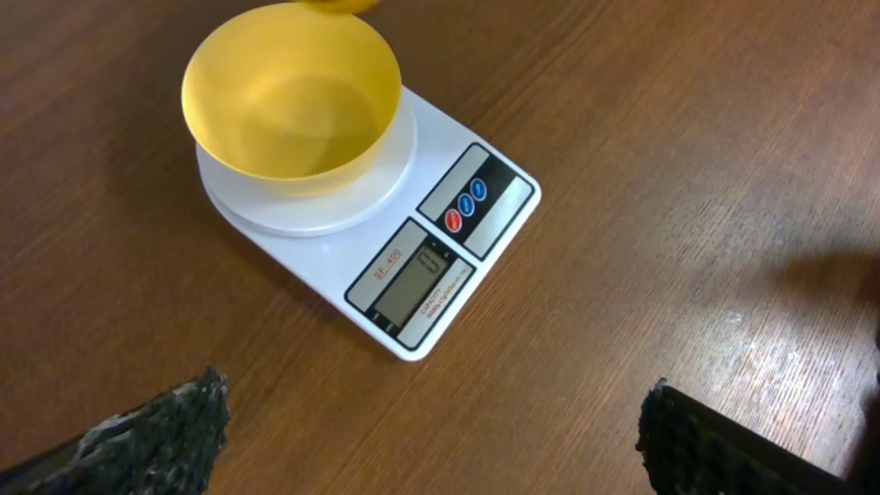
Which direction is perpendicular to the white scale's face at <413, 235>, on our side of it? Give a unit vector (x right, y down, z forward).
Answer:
[0.14, -0.27, -0.95]
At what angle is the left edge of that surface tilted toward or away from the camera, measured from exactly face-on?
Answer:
5 degrees toward
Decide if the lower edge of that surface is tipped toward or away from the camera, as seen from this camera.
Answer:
toward
